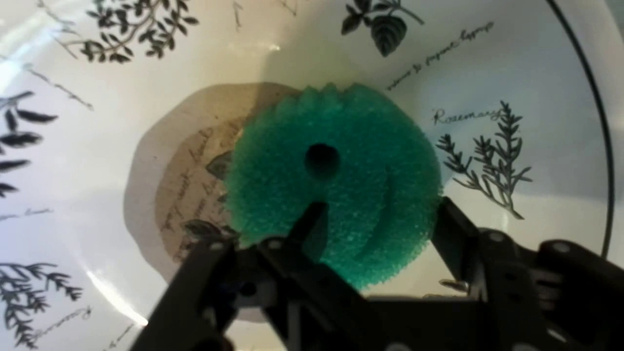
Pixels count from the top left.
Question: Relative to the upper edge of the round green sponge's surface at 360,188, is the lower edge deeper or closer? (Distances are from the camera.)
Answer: deeper

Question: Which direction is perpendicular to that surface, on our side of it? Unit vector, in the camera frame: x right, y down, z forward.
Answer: (-0.02, 0.14, -0.99)

